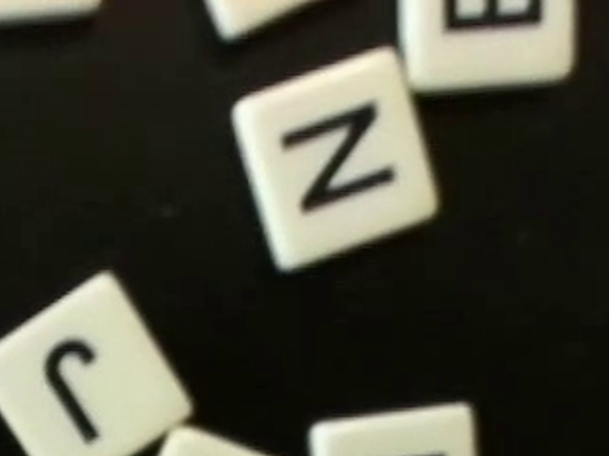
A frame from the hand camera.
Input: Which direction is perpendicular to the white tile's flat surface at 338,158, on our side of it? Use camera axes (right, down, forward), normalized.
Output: (0.26, -0.08, -0.96)
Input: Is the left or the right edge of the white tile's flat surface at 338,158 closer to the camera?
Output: The left edge
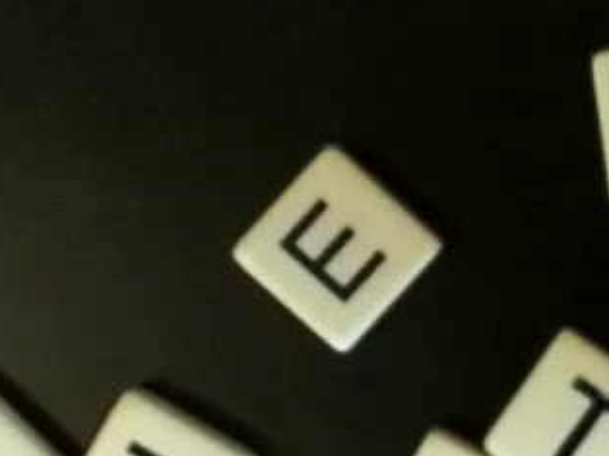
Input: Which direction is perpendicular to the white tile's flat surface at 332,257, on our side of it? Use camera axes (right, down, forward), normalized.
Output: (-0.21, 0.11, -0.97)
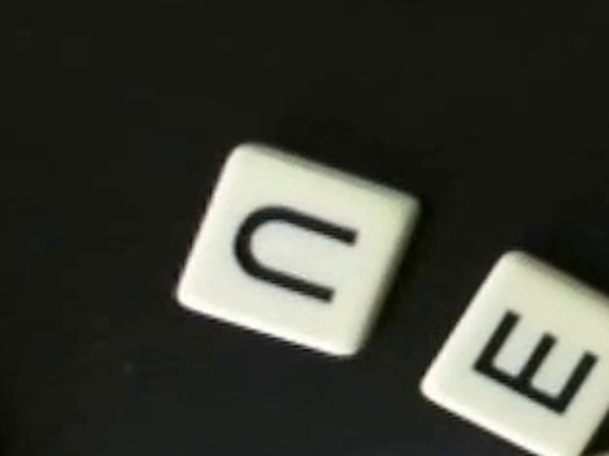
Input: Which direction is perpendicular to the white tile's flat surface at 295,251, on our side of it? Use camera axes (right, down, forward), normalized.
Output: (-0.38, 0.21, -0.90)
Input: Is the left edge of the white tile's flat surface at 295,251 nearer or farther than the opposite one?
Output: Farther
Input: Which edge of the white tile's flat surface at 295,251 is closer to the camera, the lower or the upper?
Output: The upper edge
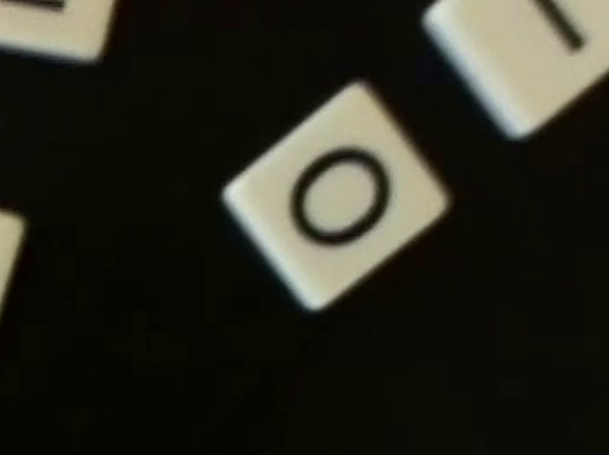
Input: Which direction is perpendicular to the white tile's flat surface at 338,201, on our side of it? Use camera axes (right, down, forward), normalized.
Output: (0.26, -0.05, -0.96)
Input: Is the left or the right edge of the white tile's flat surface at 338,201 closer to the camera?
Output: The left edge
